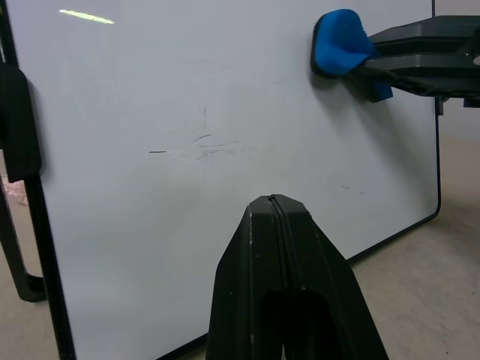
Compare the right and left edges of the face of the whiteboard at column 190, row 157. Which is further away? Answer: Right
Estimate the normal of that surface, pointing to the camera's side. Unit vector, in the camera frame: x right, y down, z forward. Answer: (0.51, 0.02, -0.86)
